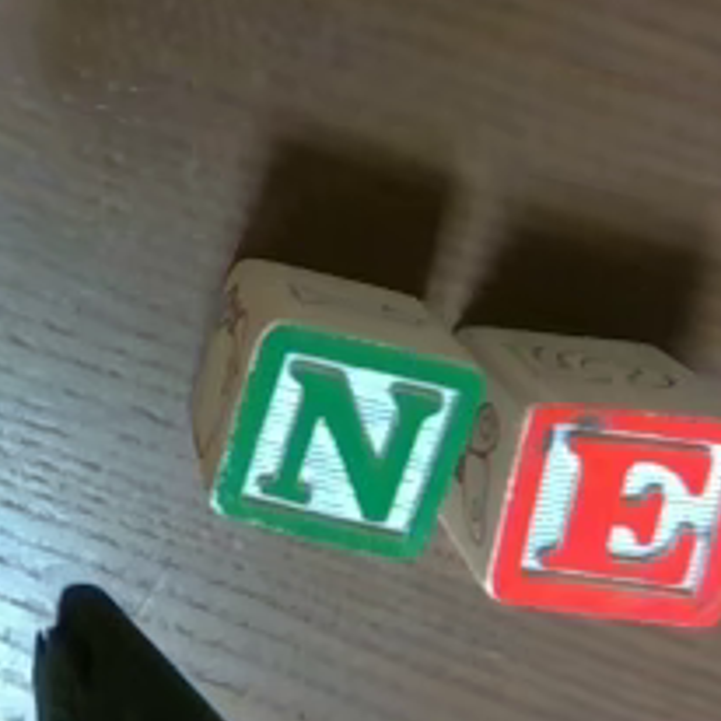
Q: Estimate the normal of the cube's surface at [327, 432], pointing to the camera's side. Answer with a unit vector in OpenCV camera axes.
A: (0.23, 0.34, -0.91)
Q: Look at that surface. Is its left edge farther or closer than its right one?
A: Closer.
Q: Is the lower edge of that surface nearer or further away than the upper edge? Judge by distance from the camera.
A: Further away.
